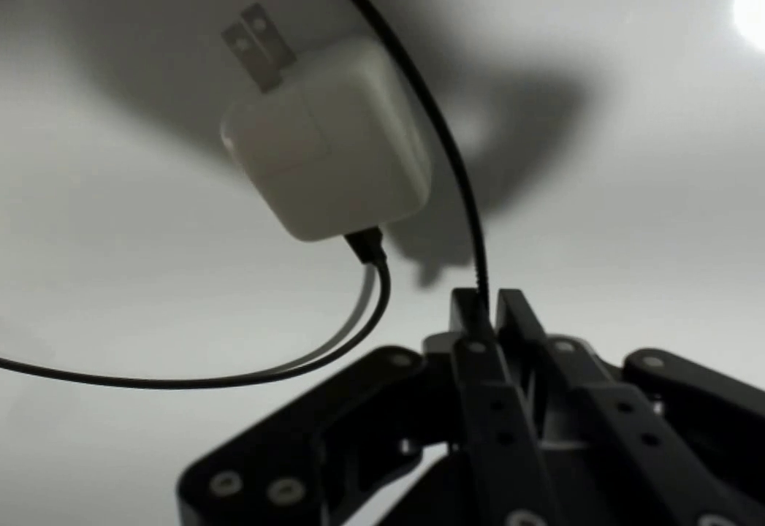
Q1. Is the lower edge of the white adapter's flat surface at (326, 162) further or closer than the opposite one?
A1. further

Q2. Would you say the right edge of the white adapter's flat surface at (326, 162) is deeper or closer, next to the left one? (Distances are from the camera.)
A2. closer

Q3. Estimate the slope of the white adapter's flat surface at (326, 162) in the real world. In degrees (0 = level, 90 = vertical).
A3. 2°

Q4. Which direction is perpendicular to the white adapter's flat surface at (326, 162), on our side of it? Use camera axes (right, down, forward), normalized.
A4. (-0.11, 0.65, -0.75)

